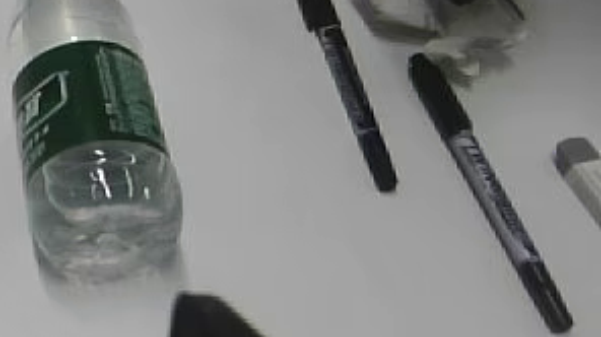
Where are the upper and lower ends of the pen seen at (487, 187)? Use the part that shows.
(413, 55) and (565, 331)
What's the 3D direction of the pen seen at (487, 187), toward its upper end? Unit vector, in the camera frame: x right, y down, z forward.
x=-0.29, y=-0.79, z=0.54
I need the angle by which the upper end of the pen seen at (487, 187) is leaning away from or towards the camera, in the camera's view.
away by 29°
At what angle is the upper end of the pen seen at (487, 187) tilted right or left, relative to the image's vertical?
left by 29°
